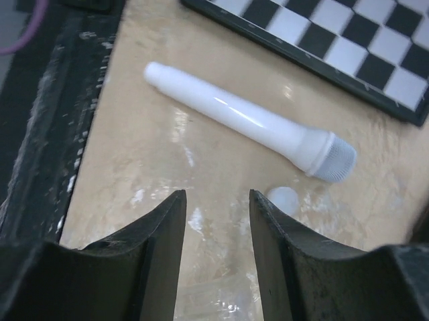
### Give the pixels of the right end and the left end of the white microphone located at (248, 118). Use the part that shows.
(351, 169) and (145, 68)

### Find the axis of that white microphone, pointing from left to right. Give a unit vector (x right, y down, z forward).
[0.86, 0.46, -0.21]

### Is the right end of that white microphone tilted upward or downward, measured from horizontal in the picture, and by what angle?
down by 26 degrees

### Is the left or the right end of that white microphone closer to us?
right

